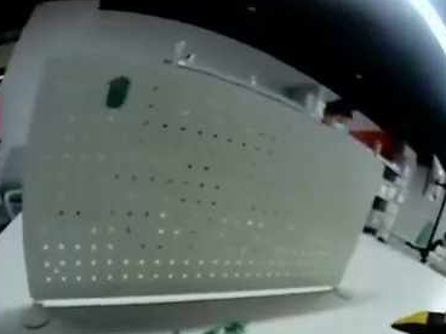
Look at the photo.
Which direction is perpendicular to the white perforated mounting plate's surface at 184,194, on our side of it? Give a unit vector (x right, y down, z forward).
(0.41, 0.13, -0.90)
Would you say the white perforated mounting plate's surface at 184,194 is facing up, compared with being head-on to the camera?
No.
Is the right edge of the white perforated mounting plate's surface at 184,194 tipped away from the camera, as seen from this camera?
Yes.
